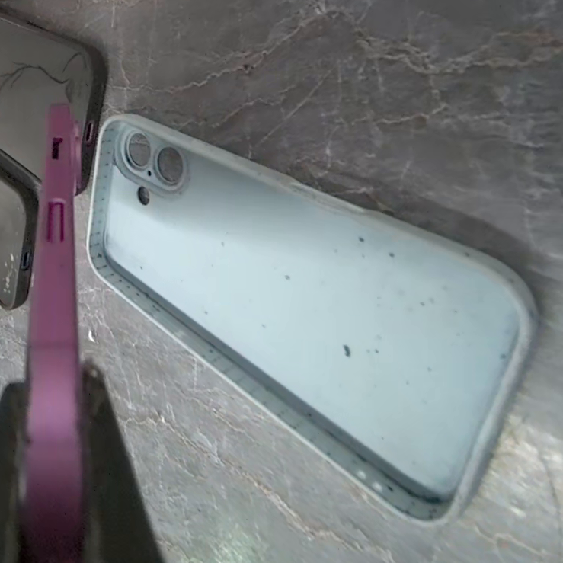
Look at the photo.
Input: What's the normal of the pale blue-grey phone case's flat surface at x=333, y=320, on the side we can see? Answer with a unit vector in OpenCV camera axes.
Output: x=-0.50, y=0.25, z=-0.83
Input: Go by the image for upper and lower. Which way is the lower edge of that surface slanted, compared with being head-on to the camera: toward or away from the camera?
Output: Away
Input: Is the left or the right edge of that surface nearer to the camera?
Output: The right edge
